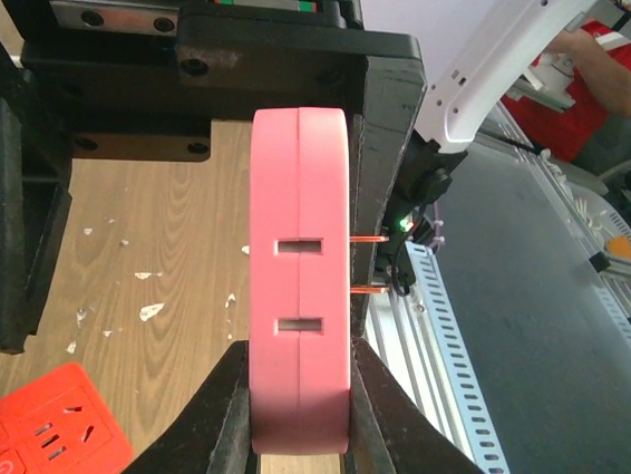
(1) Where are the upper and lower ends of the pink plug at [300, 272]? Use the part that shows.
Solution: [299, 107] and [302, 454]
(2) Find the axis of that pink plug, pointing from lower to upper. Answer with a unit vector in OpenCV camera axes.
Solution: [-0.01, -1.00, 0.02]
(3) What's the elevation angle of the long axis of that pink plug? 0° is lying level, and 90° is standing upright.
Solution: 36°
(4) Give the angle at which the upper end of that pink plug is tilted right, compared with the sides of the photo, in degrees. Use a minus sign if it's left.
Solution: 0
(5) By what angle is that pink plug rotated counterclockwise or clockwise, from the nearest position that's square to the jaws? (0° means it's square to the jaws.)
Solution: 0°
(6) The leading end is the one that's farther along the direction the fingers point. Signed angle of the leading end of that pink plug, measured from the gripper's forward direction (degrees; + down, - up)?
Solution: -60
